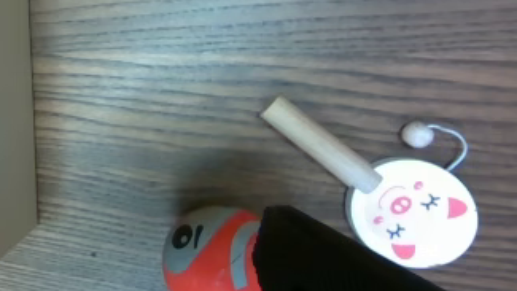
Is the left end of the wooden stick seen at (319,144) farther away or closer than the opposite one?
Closer
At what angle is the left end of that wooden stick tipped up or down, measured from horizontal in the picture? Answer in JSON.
{"direction": "up", "degrees": 38}
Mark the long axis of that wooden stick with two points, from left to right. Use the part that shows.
(270,104) and (375,188)
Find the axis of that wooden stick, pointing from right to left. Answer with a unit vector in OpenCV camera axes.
[-0.74, -0.66, -0.15]
